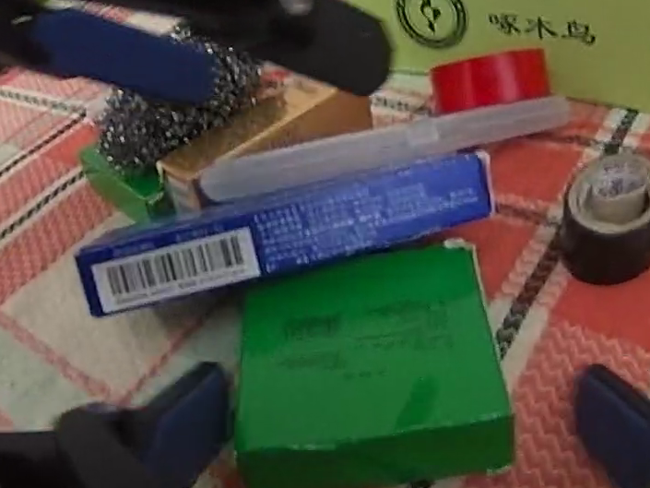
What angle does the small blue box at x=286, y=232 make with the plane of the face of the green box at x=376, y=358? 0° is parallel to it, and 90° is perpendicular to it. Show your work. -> Ends: left x=81, y=283; right x=491, y=180
Axis, right to left (right, down, forward): (-0.96, 0.25, -0.14)
Other normal: (-0.18, -0.78, -0.60)
Result: 4 degrees
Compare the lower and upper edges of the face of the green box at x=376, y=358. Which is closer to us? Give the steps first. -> Normal (right, down, forward): (-0.18, -0.78, -0.60)
Result: lower
